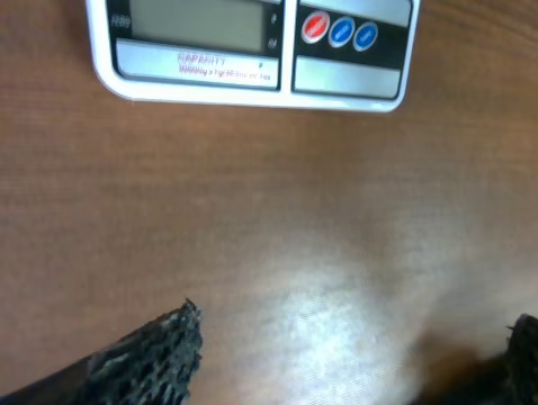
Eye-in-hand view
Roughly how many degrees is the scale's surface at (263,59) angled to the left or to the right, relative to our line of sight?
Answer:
Right by 18°
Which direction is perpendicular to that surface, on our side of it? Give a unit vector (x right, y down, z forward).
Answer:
(0.33, 0.36, -0.87)
